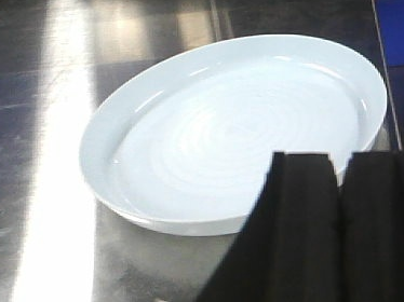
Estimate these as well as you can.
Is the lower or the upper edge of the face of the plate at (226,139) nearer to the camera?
lower
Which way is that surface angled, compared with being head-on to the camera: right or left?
left
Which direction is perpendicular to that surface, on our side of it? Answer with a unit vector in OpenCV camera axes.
x=-0.24, y=-0.75, z=-0.61
